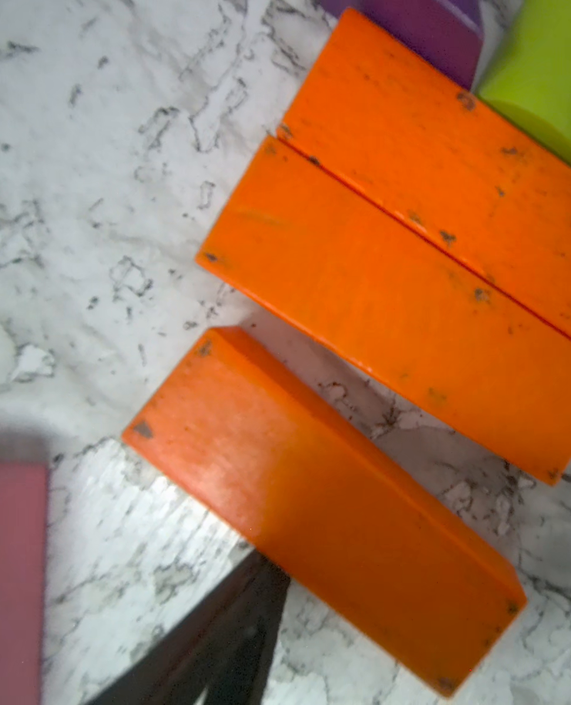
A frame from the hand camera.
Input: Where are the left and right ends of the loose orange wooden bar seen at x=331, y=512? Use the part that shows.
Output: x=164, y=368 and x=500, y=659
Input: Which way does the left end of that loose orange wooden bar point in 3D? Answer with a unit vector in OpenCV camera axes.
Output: x=-0.73, y=-0.66, z=0.19
